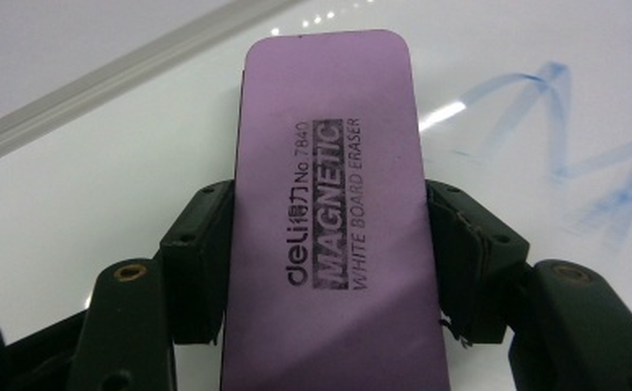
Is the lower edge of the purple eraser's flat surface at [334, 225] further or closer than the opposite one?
Closer
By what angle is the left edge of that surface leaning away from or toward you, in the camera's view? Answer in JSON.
{"direction": "toward", "degrees": 3}
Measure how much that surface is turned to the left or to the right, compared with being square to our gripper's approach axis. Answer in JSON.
{"direction": "left", "degrees": 5}
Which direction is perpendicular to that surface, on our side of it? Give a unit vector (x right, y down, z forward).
(-0.01, -0.31, -0.95)
